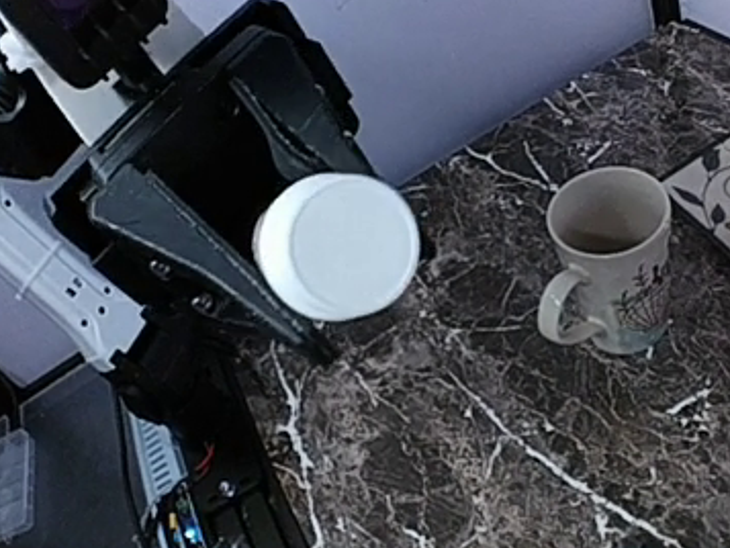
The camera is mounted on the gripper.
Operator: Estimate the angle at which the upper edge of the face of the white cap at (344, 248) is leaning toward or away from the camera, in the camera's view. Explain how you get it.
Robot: Normal (right, down, forward): [0.22, 0.05, -0.97]
Result: 1° toward the camera
